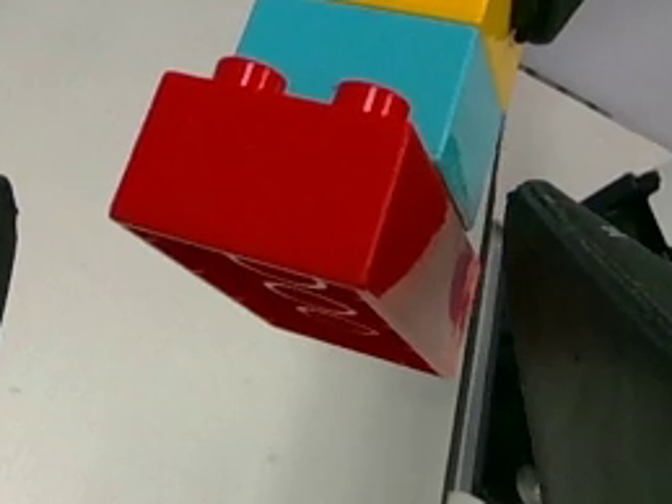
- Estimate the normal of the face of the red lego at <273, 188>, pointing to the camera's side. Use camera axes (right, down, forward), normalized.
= (-0.23, -0.21, -0.95)
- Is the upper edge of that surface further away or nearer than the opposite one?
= Further away.
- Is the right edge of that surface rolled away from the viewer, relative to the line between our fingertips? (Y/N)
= N
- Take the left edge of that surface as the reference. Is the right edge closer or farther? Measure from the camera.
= Closer.
